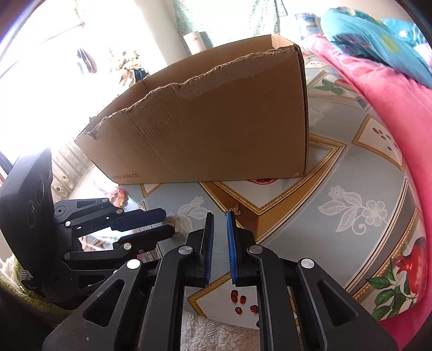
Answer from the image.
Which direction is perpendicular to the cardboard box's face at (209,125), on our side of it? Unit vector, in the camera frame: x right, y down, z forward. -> (-0.21, 0.80, -0.57)
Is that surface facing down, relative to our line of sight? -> Yes.
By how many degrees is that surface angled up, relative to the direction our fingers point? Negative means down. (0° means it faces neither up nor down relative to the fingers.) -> -40
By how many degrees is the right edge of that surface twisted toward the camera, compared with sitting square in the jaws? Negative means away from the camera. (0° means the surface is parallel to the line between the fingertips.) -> 11
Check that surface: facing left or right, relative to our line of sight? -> Left.
